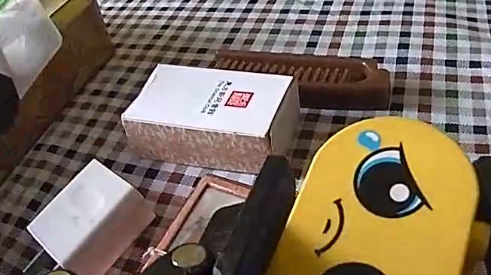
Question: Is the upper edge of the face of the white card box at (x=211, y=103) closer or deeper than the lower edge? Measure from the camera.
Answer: Deeper.

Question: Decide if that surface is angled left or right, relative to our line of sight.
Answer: Left.

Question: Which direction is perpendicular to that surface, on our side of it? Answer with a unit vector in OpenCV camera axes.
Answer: (-0.22, -0.69, -0.69)

